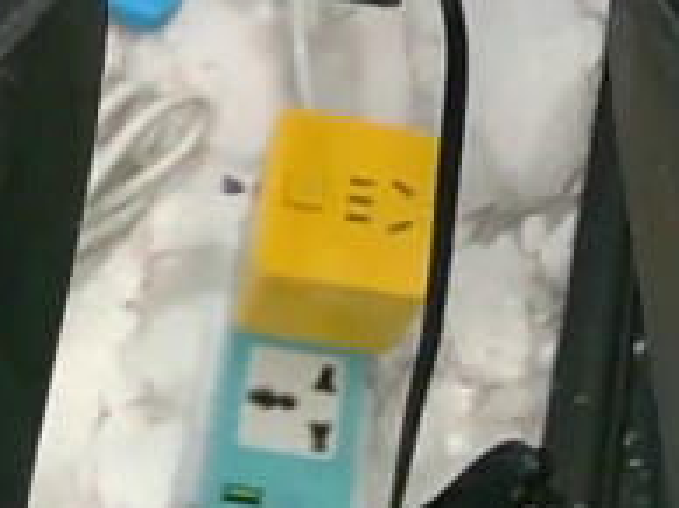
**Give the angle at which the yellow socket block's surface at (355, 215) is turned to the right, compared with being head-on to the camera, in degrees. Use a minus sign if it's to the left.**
11

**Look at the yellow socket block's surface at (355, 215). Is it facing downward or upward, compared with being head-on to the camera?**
Upward.

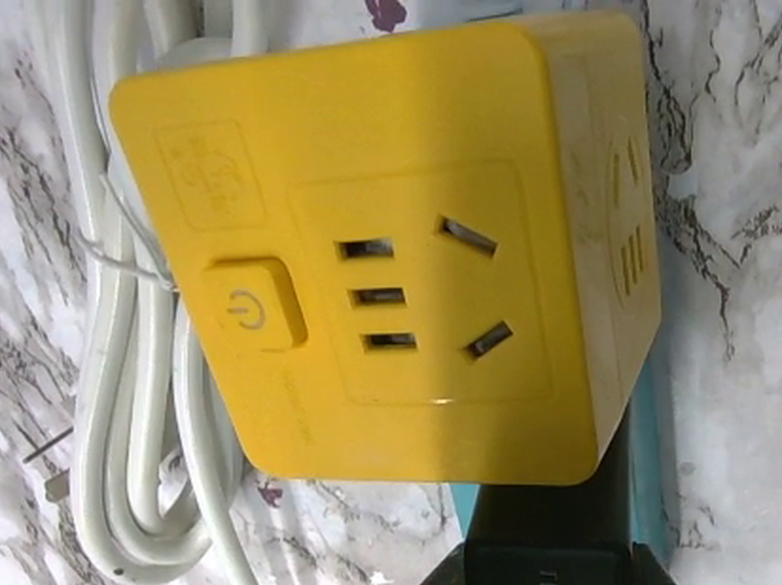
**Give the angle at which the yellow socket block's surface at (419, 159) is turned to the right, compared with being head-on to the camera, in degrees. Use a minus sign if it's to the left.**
-24

